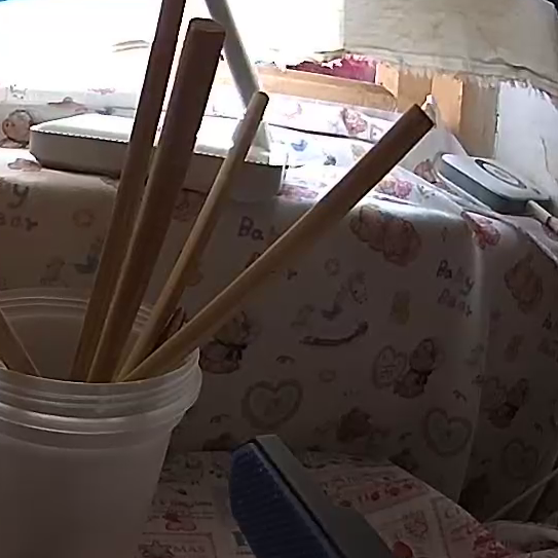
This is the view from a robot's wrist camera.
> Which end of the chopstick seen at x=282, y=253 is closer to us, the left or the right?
Right
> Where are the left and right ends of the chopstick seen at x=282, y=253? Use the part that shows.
x=128, y=383 and x=424, y=112
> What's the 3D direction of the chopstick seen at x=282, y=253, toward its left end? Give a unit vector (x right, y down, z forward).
x=-0.72, y=0.60, z=0.36
